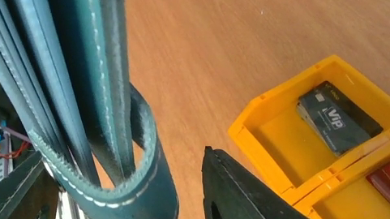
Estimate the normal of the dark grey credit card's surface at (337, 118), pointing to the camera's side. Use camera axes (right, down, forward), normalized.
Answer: [-0.07, -0.43, -0.90]
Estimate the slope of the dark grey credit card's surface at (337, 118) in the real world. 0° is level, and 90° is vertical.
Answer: 2°.
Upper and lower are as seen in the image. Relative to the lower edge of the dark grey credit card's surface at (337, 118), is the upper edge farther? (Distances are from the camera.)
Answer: Yep.
